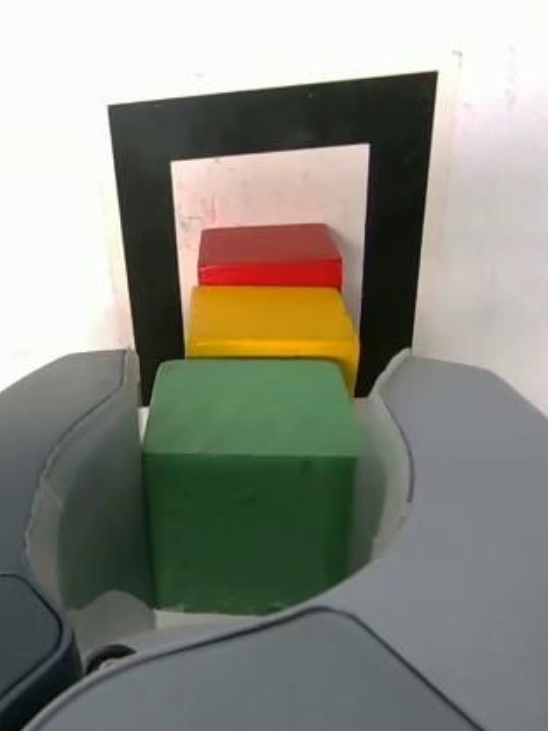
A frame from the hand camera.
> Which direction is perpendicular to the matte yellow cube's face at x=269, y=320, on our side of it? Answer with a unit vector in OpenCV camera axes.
x=0.02, y=-0.87, z=-0.49
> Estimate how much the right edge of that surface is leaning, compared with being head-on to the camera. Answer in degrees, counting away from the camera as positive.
2
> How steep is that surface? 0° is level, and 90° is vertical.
86°
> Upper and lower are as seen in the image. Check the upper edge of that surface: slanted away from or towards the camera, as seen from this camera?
away
